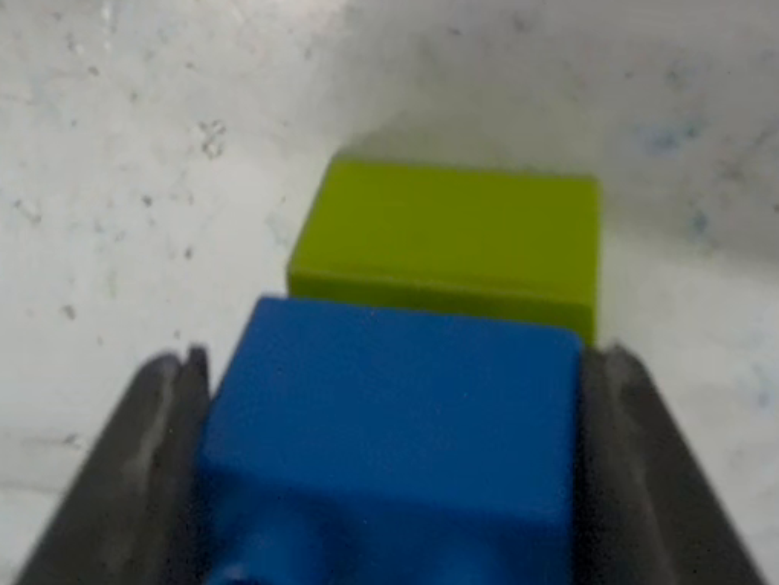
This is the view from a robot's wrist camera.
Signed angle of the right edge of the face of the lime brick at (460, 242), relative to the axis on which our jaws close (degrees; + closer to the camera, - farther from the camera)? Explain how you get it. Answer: Normal (right, down, forward): x=-0.03, y=-0.73, z=-0.68
Line between the fingertips: x=1.00, y=0.01, z=-0.01
Result: 2
